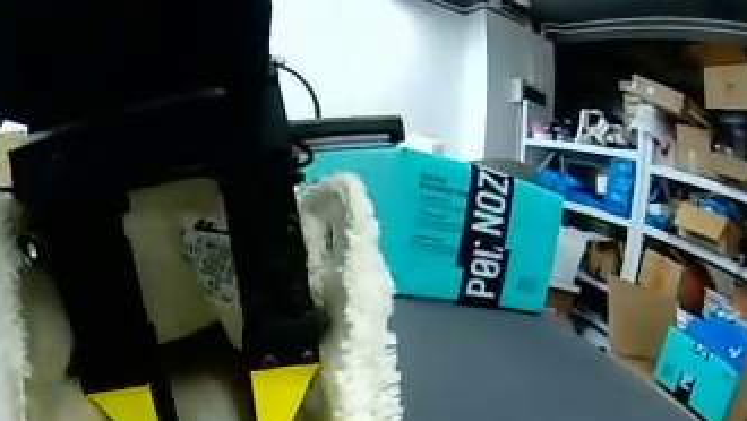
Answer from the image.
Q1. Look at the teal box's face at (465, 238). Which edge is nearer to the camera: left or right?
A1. the left edge

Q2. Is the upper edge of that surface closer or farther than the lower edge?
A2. closer

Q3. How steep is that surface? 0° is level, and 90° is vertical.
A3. 89 deg

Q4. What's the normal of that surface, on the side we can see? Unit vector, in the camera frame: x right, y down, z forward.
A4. x=0.40, y=0.12, z=-0.91

